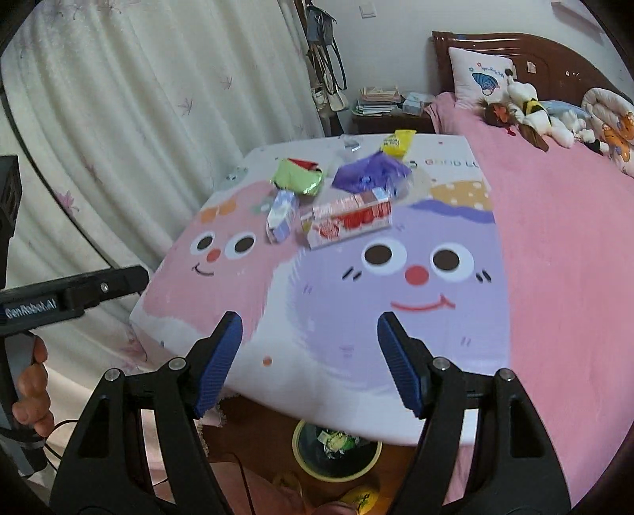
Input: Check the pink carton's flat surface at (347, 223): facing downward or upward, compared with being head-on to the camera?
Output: Down
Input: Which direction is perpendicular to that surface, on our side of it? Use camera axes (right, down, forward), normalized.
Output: [0.10, 0.70, -0.71]
